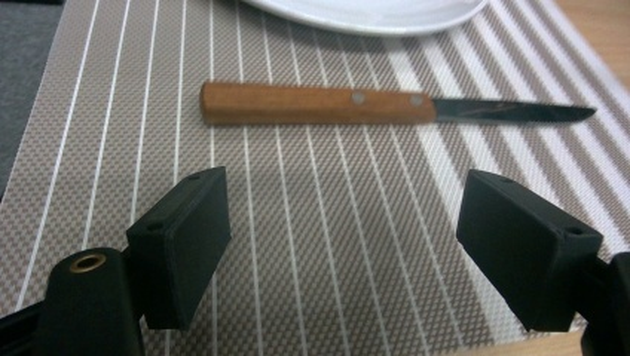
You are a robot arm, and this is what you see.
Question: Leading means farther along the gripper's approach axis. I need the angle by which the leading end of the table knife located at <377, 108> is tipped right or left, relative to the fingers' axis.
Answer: Right by 73 deg

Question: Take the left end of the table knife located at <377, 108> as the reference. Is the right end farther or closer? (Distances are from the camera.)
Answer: Farther

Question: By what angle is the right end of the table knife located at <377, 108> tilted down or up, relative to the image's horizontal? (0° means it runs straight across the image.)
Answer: Down by 2 deg

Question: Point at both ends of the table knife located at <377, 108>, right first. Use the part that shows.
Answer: <594, 115> and <201, 103>

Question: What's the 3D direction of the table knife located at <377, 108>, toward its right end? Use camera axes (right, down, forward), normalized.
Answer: [0.96, -0.04, 0.29]

